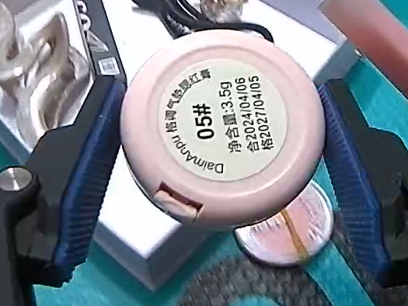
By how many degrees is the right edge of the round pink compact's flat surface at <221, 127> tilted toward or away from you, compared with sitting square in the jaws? Away from me by 4 deg.
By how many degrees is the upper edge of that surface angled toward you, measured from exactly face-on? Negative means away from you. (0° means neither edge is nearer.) -16
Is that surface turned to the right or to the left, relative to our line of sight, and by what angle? To the right by 6 deg.
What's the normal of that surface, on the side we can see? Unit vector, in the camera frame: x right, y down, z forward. x=0.06, y=-0.23, z=-0.97
